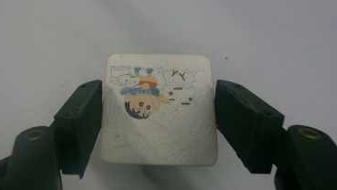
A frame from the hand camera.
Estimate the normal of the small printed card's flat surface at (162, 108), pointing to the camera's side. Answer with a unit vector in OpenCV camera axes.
[0.13, -0.20, -0.97]
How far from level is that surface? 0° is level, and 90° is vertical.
8°
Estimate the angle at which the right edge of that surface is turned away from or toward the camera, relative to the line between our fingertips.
0°
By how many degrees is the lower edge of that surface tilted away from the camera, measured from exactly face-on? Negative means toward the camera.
-8
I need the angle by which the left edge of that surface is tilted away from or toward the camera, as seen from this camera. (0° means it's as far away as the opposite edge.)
toward by 6°
